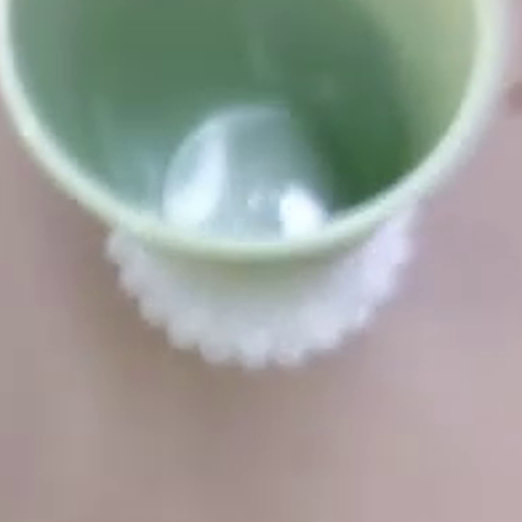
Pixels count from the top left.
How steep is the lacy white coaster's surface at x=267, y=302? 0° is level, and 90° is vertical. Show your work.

Normal (right, down, forward): [0.00, -0.12, -0.99]
Up: [0.00, -0.15, -0.99]
Result: 2 degrees.

